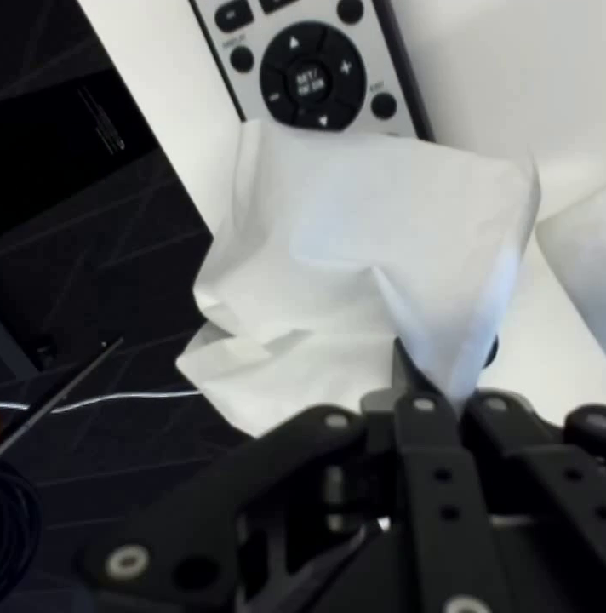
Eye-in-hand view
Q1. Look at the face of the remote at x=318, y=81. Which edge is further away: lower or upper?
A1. the lower edge

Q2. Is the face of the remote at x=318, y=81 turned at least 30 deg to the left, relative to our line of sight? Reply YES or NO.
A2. NO

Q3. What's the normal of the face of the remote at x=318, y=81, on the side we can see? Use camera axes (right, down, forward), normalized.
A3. (-0.25, 0.49, -0.84)

